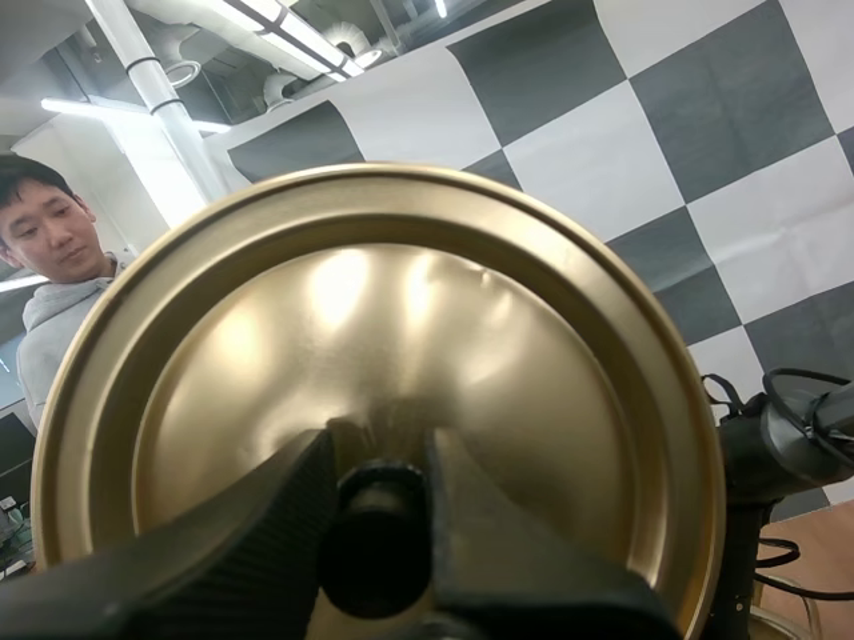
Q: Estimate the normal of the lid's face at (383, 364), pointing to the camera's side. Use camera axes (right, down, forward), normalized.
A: [0.05, -0.06, -1.00]
